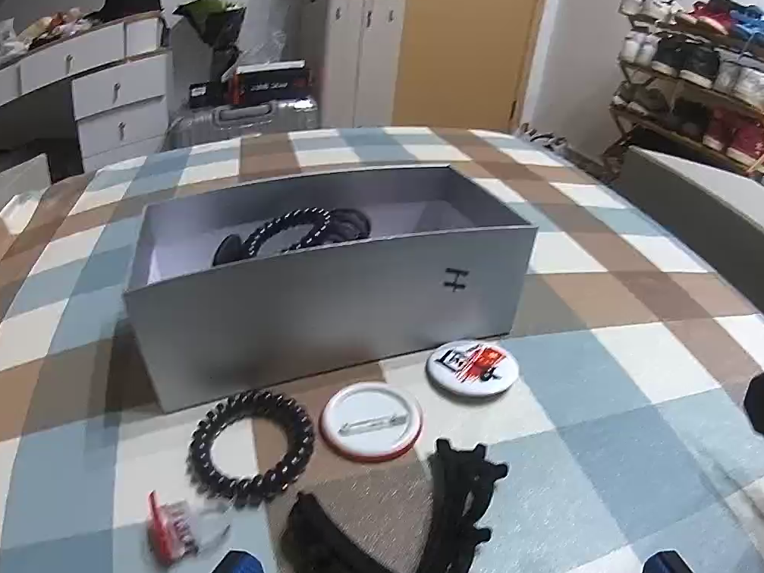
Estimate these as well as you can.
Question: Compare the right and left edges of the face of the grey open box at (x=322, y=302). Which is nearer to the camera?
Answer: left

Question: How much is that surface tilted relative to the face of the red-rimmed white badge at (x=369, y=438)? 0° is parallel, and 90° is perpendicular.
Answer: 90°

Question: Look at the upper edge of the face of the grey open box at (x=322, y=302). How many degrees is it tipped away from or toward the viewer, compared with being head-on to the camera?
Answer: 32° toward

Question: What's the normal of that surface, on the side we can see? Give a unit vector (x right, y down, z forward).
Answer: [0.34, 0.50, -0.80]

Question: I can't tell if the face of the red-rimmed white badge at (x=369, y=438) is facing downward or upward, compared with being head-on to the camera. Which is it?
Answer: up

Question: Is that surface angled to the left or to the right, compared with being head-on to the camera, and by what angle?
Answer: 3° right

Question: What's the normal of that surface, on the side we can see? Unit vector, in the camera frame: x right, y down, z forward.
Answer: [0.07, -0.86, -0.50]

